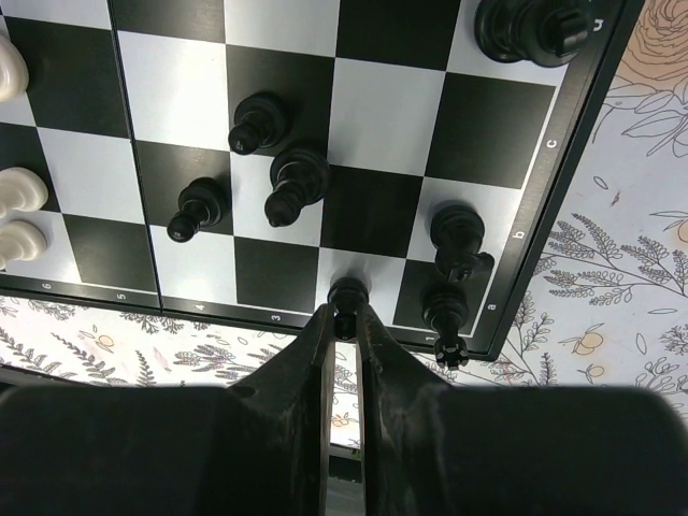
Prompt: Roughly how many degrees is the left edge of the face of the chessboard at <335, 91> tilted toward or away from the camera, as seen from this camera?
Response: Away by 6 degrees.

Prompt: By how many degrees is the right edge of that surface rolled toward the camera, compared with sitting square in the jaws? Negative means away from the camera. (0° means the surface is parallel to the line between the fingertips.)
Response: 5

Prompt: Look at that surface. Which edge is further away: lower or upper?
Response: Lower.

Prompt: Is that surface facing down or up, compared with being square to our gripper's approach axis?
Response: Up.

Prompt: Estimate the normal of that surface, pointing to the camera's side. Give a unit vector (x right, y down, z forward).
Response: x=-0.09, y=0.53, z=-0.85

